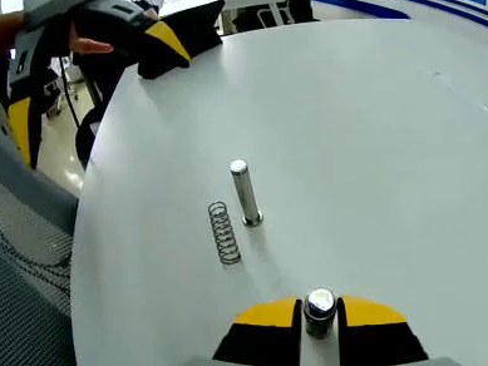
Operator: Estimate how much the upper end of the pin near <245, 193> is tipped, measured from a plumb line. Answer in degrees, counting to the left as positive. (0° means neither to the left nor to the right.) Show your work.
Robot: Ends: upper <237, 160>; lower <255, 226>
Axis, lower to upper (right, down, forward): (-0.18, -0.69, -0.70)
Up: (-0.19, -0.69, -0.70)
Result: 0
